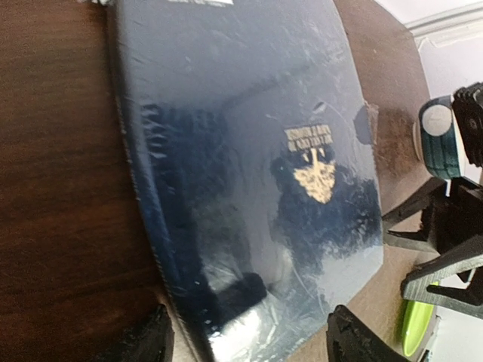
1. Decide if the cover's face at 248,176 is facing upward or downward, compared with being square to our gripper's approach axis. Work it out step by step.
Normal (right, down, forward): x=0.56, y=-0.03, z=-0.83
Fingers: x=0.03, y=-0.38, z=0.92
Result: upward
